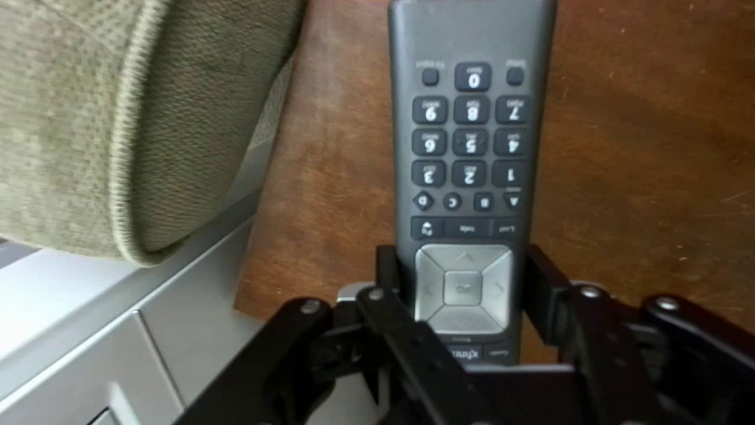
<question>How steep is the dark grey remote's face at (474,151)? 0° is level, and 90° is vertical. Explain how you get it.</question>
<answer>Normal (right, down, forward): (-0.04, 0.28, -0.96)
Up: (-0.10, 0.33, -0.94)
Result: 5 deg</answer>
